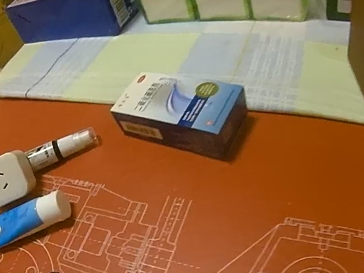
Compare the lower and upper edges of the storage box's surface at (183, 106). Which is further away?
the upper edge
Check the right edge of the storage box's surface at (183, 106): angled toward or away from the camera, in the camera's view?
toward the camera
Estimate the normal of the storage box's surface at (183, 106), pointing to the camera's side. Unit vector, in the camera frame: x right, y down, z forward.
[-0.23, -0.63, -0.74]
